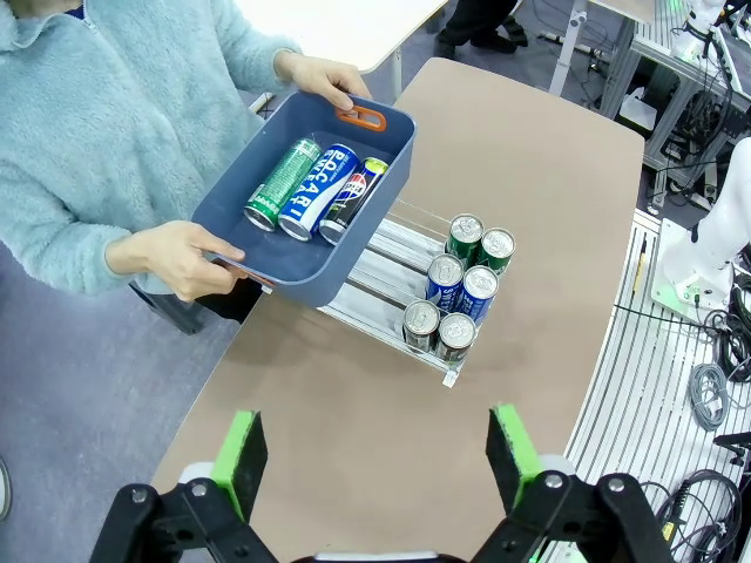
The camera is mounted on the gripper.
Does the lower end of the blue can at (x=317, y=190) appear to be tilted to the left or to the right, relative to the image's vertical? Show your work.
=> Ends: lower (x=287, y=233); upper (x=348, y=148)
Result: left
